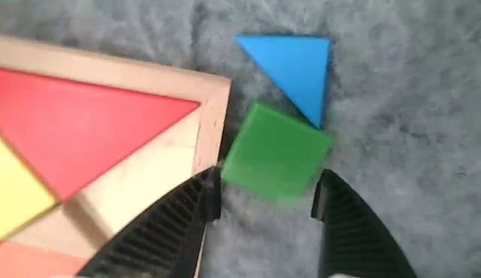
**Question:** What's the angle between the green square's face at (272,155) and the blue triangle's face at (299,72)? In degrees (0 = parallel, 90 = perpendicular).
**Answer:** 2 deg

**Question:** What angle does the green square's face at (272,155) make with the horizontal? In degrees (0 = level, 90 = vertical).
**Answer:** 1 deg

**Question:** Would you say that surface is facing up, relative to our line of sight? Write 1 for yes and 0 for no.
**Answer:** 0

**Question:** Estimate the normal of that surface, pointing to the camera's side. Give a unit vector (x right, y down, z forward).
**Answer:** (0.01, 0.37, -0.93)

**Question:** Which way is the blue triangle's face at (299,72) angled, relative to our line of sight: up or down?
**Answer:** down

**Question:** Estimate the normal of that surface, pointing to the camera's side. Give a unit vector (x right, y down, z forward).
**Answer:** (-0.03, 0.37, -0.93)

